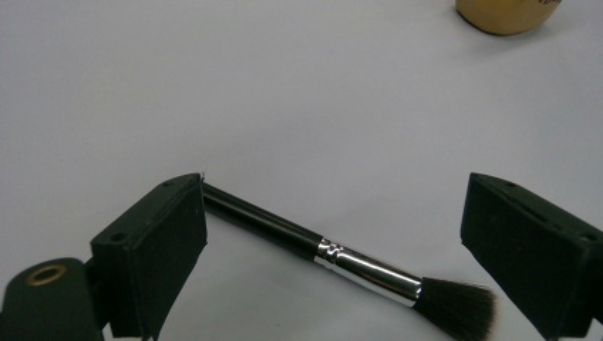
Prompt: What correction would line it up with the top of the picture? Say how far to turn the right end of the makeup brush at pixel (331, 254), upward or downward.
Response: turn it up by 25 degrees

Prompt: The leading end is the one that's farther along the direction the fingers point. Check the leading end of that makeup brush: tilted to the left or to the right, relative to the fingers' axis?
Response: left

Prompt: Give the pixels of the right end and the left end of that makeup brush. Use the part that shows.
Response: (491, 328) and (199, 193)

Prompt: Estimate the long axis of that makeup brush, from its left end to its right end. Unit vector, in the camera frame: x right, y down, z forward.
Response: x=0.90, y=0.36, z=-0.25

